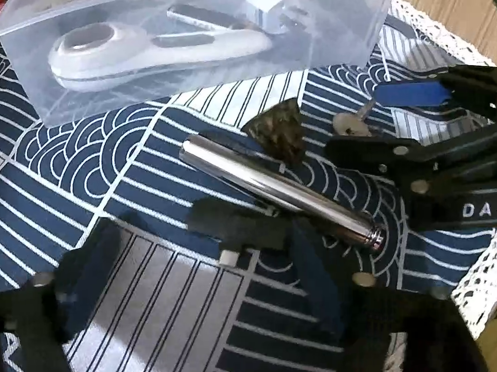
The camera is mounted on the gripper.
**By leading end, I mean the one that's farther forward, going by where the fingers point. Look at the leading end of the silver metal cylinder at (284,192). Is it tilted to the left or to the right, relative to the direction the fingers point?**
to the left

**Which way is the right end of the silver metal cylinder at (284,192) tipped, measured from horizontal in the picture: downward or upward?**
downward

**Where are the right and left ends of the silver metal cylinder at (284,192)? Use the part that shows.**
(384,242) and (183,142)

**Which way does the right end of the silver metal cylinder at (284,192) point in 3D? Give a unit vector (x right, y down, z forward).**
[0.89, 0.45, -0.10]

